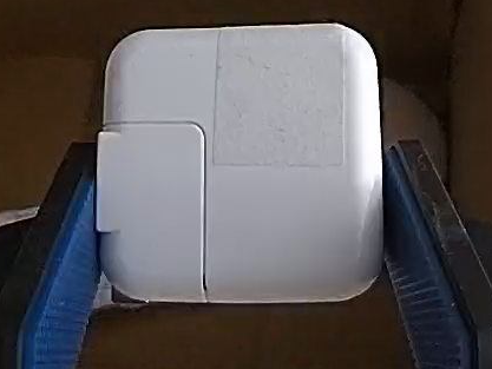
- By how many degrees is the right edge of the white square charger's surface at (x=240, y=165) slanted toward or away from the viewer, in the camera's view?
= Toward the viewer by 5 degrees.
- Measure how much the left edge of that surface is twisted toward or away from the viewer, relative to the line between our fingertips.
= Away from the viewer by 5 degrees.
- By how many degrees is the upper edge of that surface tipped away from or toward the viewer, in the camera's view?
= Away from the viewer by 6 degrees.
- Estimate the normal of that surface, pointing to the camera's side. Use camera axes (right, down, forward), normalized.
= [-0.08, -0.07, -0.99]
